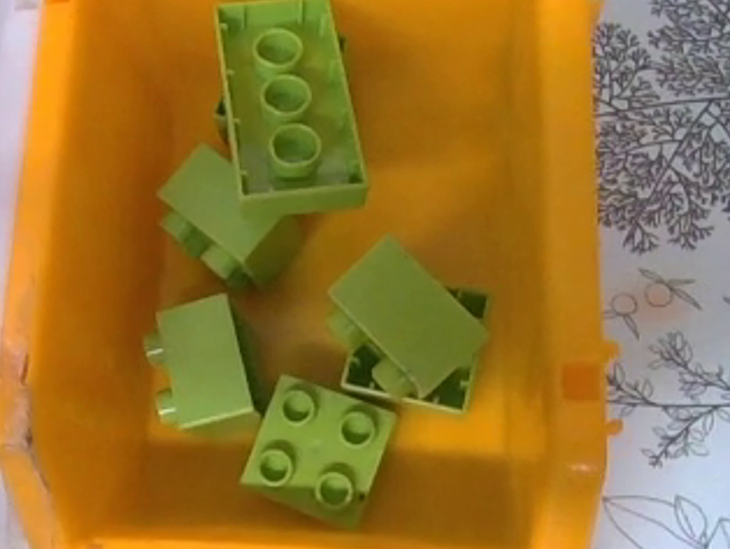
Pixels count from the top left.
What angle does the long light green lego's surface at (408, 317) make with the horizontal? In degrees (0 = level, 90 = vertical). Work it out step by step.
Normal (right, down, forward): x=-0.04, y=-0.19, z=-0.98
Up: x=-0.08, y=-0.28, z=-0.96
Result: 5 degrees.

